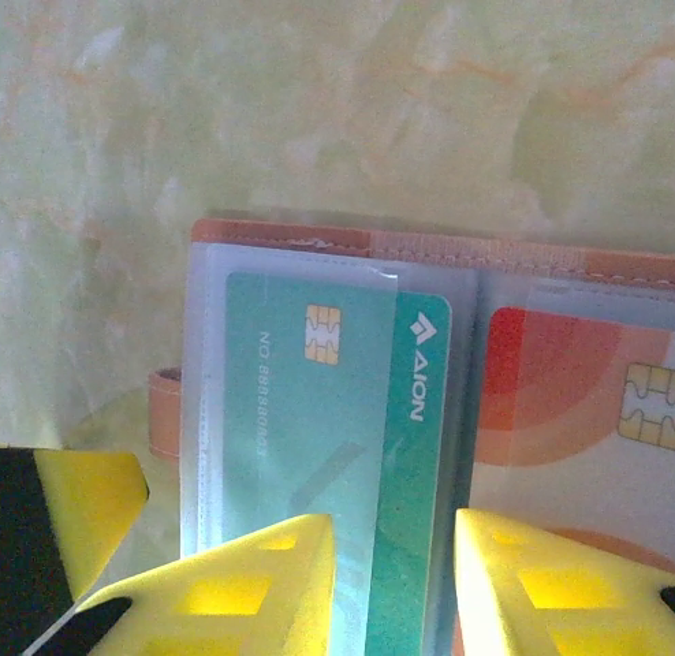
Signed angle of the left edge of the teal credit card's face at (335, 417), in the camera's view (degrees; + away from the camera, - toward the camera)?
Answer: 41
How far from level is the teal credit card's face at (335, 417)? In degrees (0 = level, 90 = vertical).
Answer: 1 deg
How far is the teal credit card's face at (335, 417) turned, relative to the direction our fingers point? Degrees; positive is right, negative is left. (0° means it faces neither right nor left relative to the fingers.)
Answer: -36
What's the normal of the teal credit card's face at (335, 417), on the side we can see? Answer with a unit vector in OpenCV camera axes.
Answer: x=-0.64, y=0.07, z=-0.76
